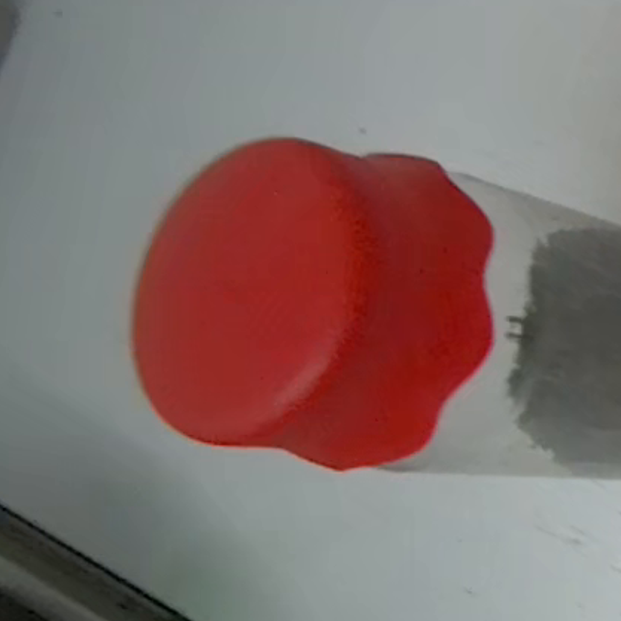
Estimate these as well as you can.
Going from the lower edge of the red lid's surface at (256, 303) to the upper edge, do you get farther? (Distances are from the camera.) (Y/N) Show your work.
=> Normal (right, down, forward): [-0.78, -0.17, -0.60]
Result: Y
